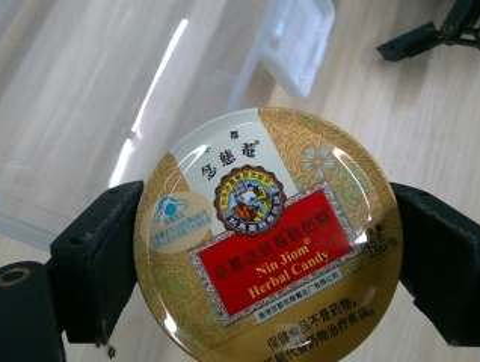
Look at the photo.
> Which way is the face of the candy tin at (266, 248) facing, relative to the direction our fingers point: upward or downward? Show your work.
Normal (right, down, forward): x=0.04, y=-0.08, z=-1.00
Fingers: x=-0.02, y=-0.30, z=0.95
Result: Upward.
